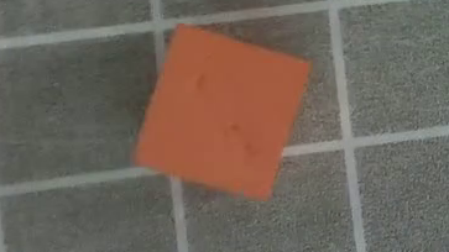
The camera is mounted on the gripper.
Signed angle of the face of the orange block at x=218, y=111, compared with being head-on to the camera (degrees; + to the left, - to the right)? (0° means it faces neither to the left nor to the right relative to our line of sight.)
2
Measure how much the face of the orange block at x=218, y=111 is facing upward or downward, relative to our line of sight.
down by 3°
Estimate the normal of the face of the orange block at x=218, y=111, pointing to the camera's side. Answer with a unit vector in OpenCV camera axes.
[-0.02, 0.07, -1.00]
